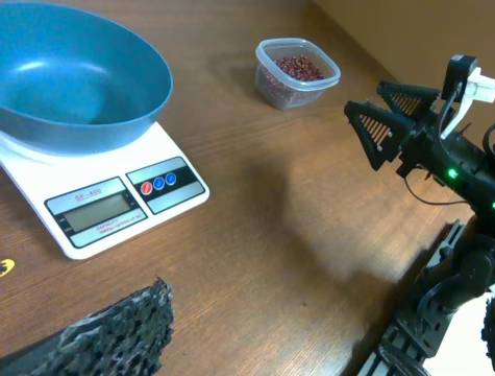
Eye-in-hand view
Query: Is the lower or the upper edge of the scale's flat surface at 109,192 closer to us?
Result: The lower edge.
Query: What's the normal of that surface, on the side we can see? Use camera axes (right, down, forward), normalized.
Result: (0.38, -0.51, -0.77)
